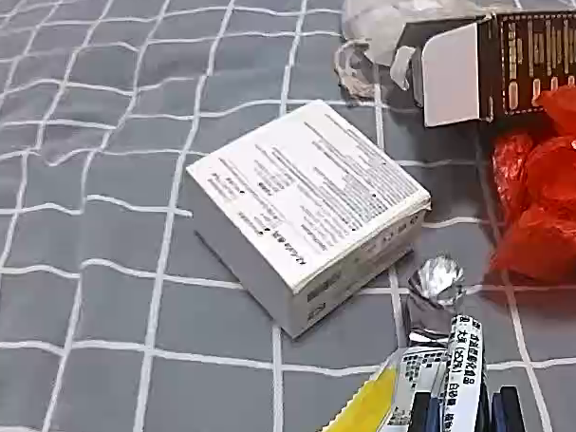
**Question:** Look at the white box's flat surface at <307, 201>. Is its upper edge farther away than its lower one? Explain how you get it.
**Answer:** Normal (right, down, forward): (0.00, -0.62, -0.78)
Result: yes

